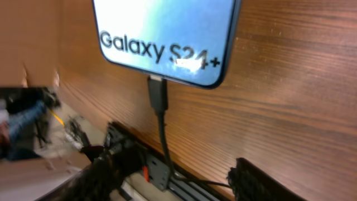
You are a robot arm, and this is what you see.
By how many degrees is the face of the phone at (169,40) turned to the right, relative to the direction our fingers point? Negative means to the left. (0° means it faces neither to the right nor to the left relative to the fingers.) -27
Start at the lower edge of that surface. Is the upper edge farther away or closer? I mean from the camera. closer
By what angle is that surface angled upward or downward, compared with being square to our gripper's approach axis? 3° down
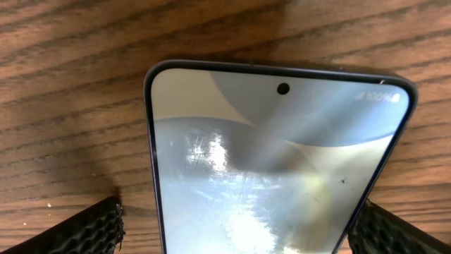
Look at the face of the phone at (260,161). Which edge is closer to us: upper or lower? upper
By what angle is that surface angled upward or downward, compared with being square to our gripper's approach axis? 2° down
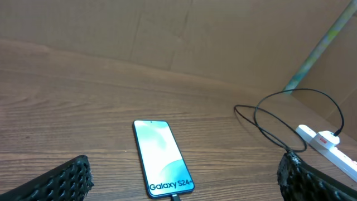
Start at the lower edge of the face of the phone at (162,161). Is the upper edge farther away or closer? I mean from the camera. farther away
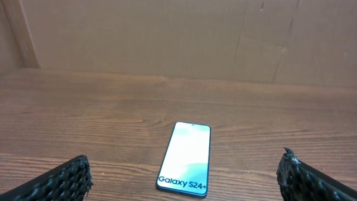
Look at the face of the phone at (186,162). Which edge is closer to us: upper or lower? lower
